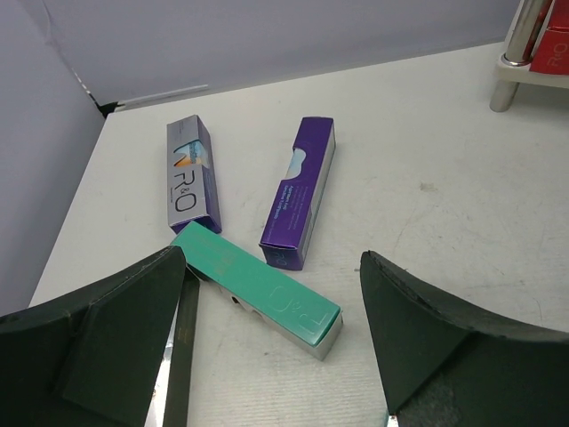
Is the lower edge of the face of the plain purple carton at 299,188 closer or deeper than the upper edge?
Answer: Closer
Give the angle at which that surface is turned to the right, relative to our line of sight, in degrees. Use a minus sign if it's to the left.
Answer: -9
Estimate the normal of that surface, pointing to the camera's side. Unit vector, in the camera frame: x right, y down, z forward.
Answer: x=-0.16, y=-0.58, z=-0.80
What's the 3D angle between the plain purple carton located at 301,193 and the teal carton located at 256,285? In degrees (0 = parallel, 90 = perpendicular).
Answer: 68°
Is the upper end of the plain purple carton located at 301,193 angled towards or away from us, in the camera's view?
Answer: Away
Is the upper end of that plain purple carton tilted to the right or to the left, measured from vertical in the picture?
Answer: Right
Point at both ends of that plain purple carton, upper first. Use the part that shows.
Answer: 324,117 and 278,268
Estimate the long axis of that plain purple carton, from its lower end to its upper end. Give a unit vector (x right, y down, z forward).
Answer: x=0.26, y=-0.81, z=0.53
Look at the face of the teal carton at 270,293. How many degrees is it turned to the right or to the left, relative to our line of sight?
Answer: 15° left
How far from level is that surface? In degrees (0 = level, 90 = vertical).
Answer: 2°
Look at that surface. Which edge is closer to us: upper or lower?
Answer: Lower
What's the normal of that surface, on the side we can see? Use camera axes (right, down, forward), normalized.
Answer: x=-0.21, y=-0.55, z=-0.81
